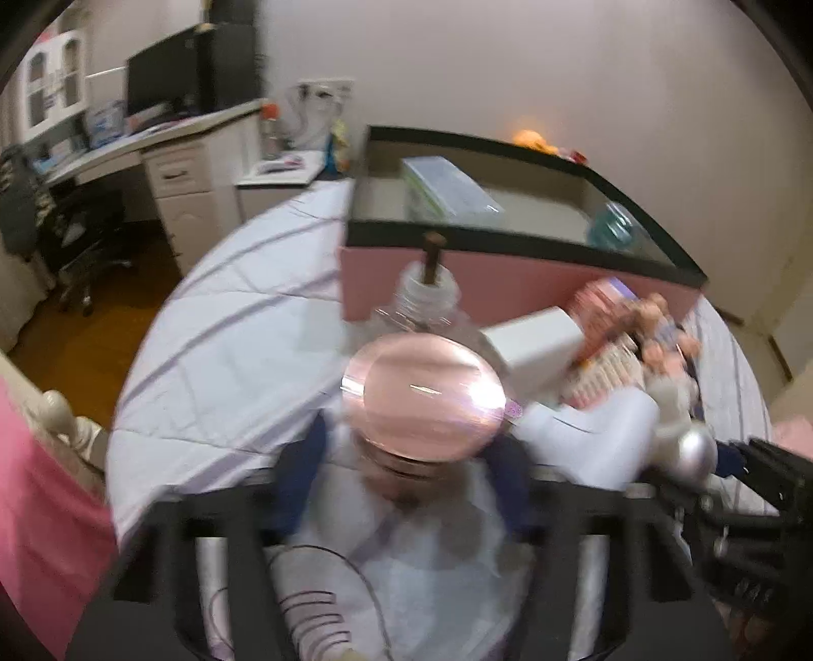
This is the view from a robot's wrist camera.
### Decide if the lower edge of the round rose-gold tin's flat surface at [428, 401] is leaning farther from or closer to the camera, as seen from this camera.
closer to the camera

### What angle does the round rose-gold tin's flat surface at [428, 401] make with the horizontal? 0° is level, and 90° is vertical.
5 degrees

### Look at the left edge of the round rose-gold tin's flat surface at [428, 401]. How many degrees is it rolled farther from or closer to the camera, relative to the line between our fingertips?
closer to the camera by 1 degree

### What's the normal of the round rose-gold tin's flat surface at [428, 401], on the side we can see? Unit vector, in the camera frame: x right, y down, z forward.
x=0.06, y=-0.61, z=-0.79

